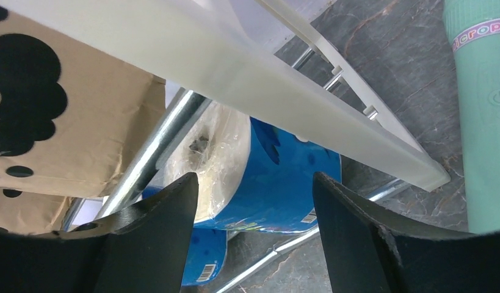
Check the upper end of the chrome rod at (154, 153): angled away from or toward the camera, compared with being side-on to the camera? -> Toward the camera.
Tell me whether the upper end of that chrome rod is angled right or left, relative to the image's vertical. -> Right.
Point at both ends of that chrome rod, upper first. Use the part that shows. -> (199, 91) and (104, 223)
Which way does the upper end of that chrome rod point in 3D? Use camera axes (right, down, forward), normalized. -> [0.62, -0.63, -0.47]
